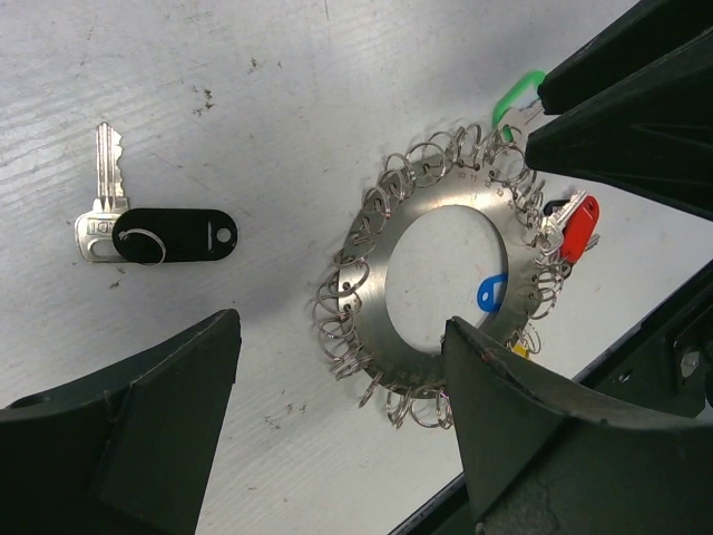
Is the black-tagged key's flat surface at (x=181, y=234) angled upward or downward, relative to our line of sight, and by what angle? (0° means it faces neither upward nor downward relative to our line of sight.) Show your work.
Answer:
Normal (right, down, forward): (0.54, 0.12, -0.84)
Result: 3° down
